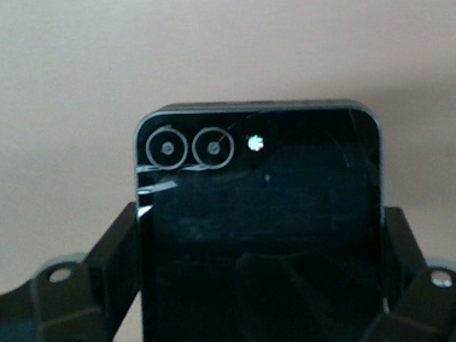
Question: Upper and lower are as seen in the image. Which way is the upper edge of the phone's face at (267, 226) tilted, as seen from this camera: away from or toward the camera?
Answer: toward

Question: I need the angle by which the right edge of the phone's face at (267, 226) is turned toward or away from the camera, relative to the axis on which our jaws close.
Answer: 0°

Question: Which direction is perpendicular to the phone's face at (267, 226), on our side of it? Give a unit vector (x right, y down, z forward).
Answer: x=-0.14, y=0.29, z=-0.95

